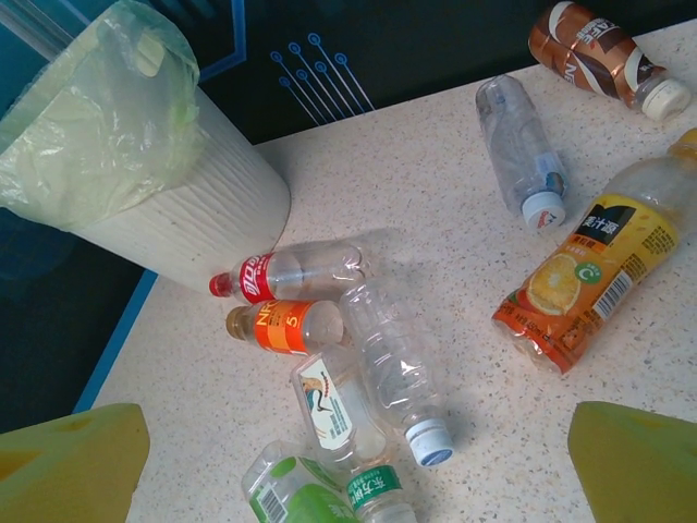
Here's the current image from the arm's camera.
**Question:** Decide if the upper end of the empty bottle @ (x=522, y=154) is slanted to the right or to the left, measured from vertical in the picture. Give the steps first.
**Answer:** Ends: upper (x=494, y=77); lower (x=548, y=228)
Result: Left.

